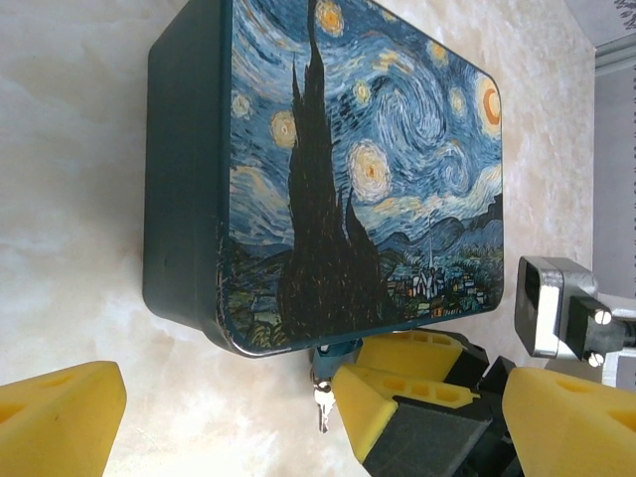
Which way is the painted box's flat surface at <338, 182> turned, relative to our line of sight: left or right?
Right.

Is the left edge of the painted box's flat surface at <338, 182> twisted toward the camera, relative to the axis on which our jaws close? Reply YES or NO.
YES

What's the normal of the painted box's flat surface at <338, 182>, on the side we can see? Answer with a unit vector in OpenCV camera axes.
x=0.64, y=-0.03, z=-0.76

